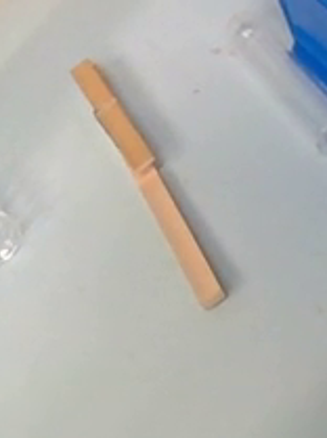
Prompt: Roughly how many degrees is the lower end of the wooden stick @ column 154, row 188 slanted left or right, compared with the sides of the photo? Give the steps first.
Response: Ends: lower column 218, row 304; upper column 83, row 61
Result: Right by 29°

